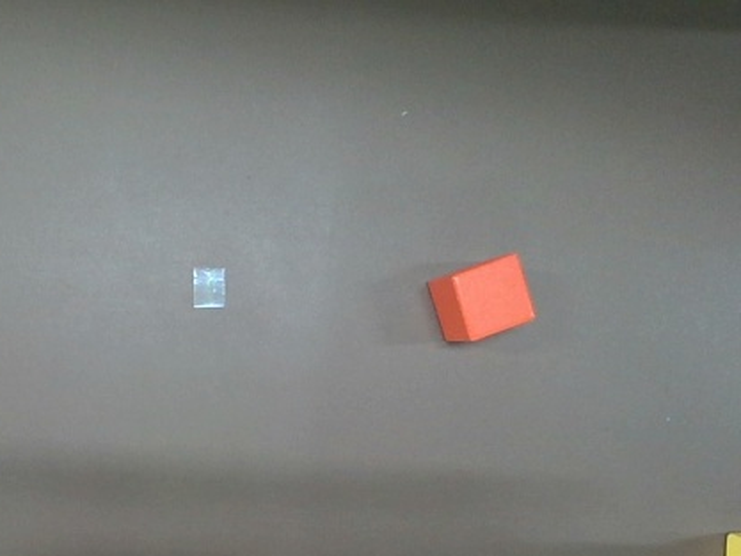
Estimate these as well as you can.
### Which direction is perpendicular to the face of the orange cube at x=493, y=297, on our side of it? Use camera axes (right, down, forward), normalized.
(0.27, -0.05, -0.96)

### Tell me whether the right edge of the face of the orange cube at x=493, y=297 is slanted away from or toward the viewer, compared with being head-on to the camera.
Away.

